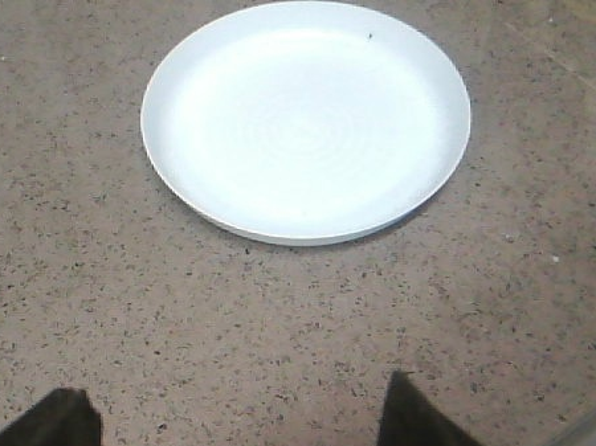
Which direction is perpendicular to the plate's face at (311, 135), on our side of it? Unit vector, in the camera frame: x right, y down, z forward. [0.01, -0.60, -0.80]
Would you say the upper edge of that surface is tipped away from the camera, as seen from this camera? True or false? true
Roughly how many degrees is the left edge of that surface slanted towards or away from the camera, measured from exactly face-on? towards by 1 degree
